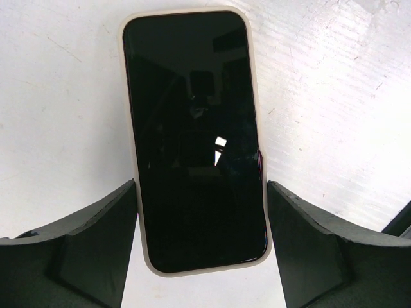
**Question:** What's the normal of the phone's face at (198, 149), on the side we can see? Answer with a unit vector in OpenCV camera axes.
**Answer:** (0.06, 0.08, -1.00)

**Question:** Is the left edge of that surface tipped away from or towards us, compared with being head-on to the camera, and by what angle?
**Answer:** towards by 2 degrees

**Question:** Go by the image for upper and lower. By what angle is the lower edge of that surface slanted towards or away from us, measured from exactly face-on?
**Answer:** away by 3 degrees

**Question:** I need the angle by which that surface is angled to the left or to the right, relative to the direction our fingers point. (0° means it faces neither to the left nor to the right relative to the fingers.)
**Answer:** right by 6 degrees

